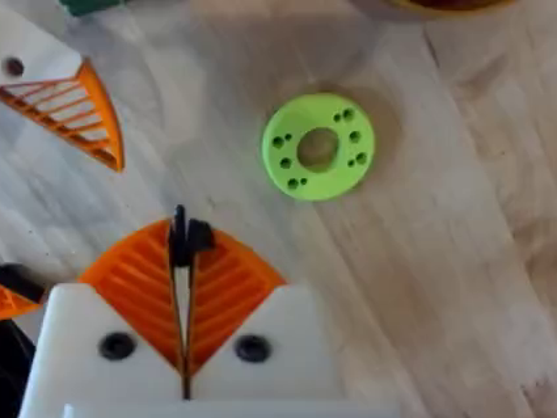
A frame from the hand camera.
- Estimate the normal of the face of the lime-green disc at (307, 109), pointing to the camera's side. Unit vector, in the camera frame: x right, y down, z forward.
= [0.19, 0.33, -0.93]
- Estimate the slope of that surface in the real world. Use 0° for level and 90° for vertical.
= 0 degrees
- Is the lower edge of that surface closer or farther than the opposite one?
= farther
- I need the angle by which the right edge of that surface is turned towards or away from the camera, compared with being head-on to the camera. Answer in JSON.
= {"direction": "away", "degrees": 14}
